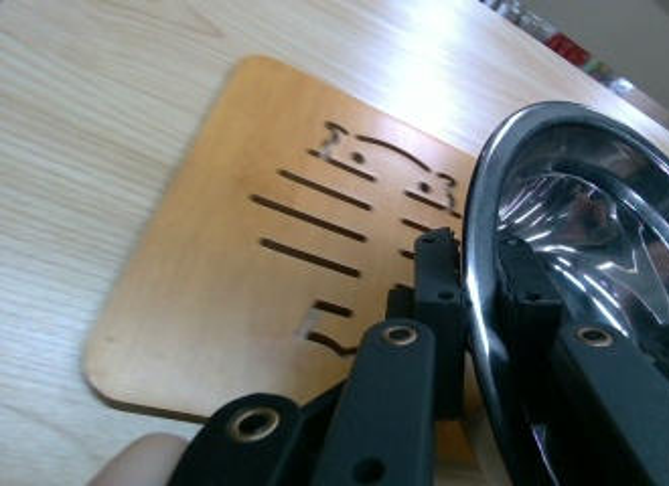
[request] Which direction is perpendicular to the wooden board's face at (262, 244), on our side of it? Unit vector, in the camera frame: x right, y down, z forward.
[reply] (0.34, -0.51, -0.79)
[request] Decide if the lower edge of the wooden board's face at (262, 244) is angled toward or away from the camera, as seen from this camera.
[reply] toward
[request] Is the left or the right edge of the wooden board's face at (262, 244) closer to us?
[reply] left
